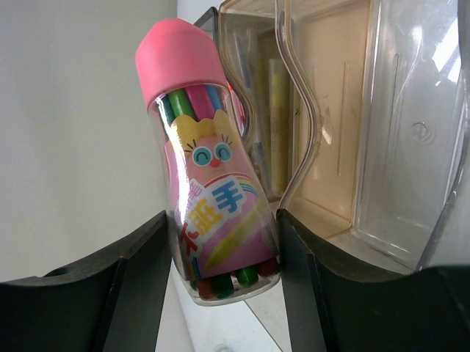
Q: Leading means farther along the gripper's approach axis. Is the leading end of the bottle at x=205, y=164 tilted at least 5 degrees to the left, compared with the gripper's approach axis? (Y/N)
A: Y
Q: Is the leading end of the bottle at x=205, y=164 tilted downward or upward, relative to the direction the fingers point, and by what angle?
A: Upward by 28 degrees
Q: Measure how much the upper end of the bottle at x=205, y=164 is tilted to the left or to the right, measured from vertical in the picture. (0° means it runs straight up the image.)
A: To the left by 15 degrees
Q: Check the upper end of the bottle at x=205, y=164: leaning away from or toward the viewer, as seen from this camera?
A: Away from the viewer
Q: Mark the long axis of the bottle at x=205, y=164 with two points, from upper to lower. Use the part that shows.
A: x=167, y=19 and x=242, y=299
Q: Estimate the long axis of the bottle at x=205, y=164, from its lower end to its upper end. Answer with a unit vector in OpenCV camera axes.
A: (-0.27, -0.94, 0.21)
